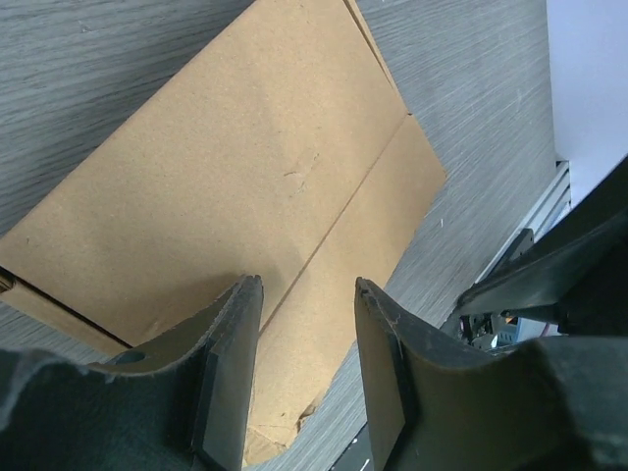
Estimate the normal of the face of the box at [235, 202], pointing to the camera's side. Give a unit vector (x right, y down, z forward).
[0.66, 0.05, -0.75]
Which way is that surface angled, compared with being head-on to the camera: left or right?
right
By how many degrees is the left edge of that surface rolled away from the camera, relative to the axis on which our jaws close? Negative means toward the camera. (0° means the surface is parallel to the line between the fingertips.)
-41
